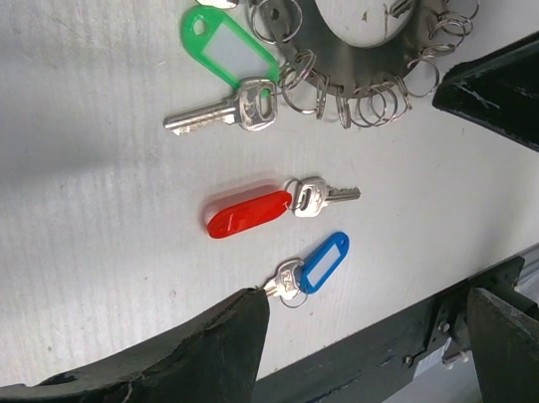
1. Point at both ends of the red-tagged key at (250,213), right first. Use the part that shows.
(292,198) and (207,230)
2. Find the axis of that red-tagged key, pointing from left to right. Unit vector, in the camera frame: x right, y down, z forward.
[0.84, -0.32, 0.44]
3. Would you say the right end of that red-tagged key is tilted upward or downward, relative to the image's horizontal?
up
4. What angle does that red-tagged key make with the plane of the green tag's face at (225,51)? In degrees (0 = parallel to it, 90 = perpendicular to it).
0 deg
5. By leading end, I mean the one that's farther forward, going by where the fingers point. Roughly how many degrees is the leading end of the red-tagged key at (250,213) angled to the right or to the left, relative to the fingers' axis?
47 deg right
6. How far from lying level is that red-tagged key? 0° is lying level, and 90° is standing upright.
1 deg
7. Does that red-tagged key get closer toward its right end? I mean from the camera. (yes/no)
no
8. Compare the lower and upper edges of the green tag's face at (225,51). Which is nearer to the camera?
upper
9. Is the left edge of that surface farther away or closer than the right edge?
closer
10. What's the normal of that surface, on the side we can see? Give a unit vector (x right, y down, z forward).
[0.55, 0.41, -0.73]
